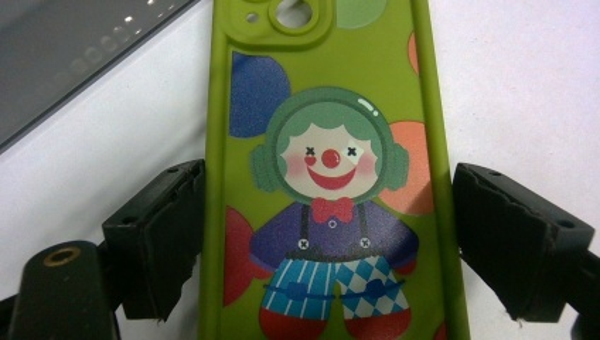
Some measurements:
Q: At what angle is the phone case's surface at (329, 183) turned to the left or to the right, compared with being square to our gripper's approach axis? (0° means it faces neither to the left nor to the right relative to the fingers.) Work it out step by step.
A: Normal (right, down, forward): [0.03, -0.22, -0.98]
Fingers: [0.00, -0.30, 0.95]
Result: 2° right
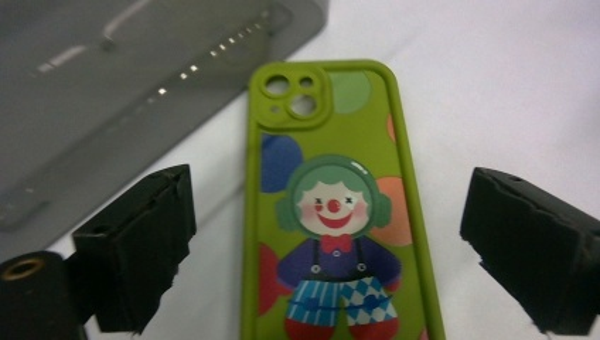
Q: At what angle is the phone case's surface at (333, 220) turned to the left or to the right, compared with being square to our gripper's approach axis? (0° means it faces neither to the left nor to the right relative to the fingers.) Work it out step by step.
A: Normal (right, down, forward): [-0.01, -0.39, -0.92]
Fingers: [0.00, -0.30, 0.95]
Result: 0°
